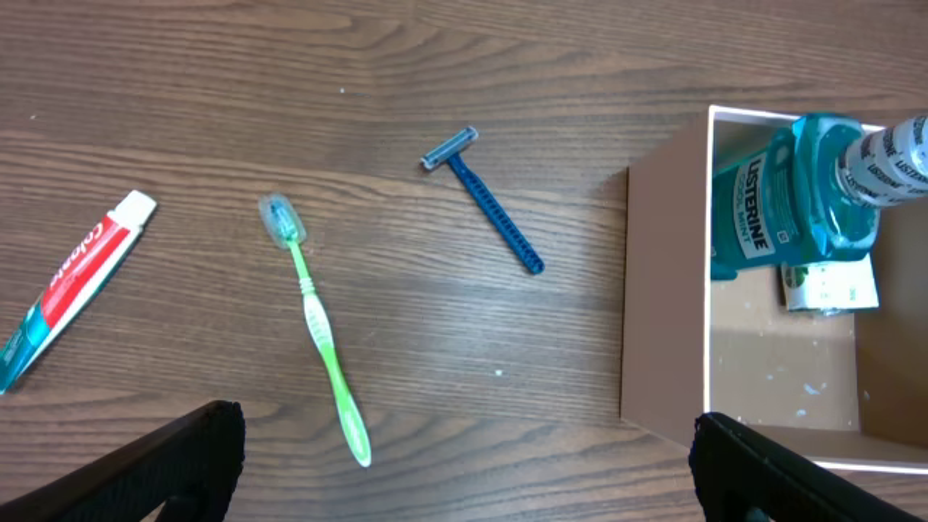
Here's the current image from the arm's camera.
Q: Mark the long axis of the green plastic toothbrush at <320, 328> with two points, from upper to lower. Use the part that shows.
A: <276, 192> and <366, 466>
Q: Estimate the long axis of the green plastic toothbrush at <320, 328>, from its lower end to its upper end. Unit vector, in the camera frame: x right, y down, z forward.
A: (-0.34, -0.94, 0.09)
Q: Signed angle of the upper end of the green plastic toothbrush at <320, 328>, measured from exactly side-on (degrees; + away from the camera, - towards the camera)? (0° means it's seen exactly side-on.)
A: 3
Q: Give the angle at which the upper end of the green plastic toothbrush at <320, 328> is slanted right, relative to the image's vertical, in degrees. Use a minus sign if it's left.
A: -18
